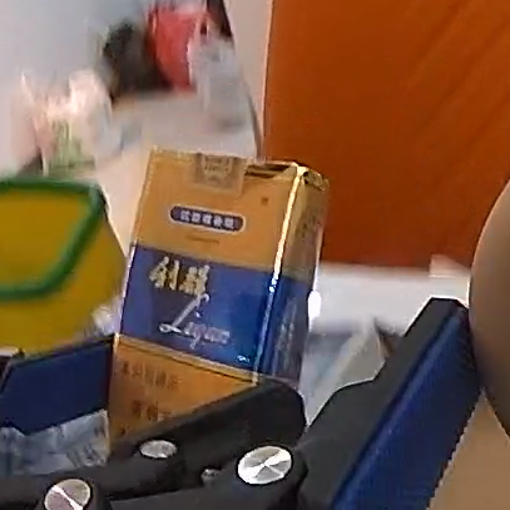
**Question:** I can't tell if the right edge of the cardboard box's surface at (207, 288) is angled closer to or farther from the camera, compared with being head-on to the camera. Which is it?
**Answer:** closer to the camera

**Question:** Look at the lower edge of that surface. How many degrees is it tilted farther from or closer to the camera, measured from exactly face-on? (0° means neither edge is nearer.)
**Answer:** closer to the camera by 14°

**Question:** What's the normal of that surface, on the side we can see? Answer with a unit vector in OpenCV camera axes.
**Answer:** (-0.55, -0.24, -0.80)

